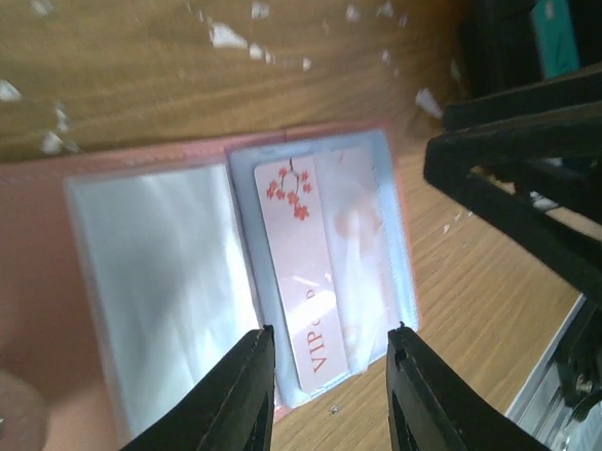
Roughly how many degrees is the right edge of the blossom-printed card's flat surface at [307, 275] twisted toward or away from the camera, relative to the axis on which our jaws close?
away by 37 deg
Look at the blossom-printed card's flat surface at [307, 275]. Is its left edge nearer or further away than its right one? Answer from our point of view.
nearer
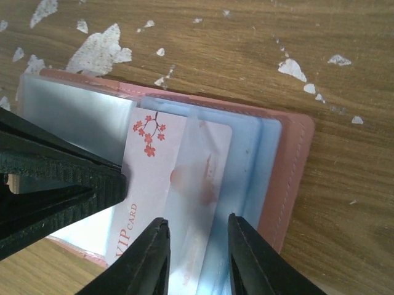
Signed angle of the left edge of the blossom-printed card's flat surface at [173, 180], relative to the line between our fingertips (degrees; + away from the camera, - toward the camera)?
18
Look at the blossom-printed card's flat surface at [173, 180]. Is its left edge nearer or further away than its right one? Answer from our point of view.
further away
